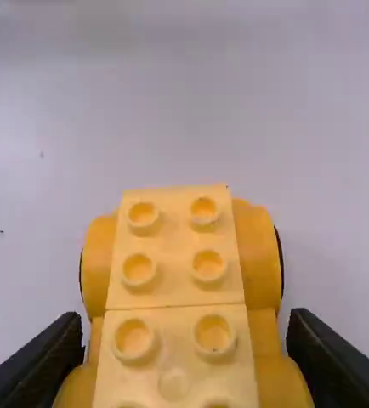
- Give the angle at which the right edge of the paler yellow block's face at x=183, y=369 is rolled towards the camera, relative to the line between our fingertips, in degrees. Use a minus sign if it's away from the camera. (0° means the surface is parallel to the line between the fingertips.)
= 3
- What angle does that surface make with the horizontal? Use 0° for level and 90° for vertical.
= 2 degrees
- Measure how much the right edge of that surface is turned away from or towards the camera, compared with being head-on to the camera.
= towards by 4 degrees
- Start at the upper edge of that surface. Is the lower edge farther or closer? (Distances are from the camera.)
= closer
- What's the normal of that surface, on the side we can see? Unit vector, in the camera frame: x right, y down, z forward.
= x=-0.07, y=-0.65, z=-0.75
